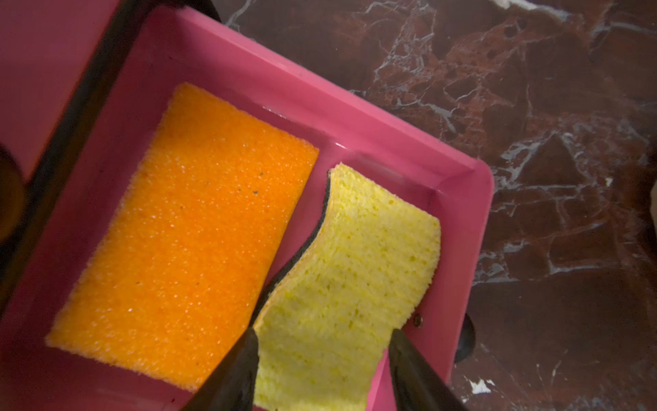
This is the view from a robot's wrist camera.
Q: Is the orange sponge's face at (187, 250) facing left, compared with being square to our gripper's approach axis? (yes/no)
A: No.
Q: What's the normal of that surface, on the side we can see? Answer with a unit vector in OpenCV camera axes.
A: [0.25, -0.09, -0.96]
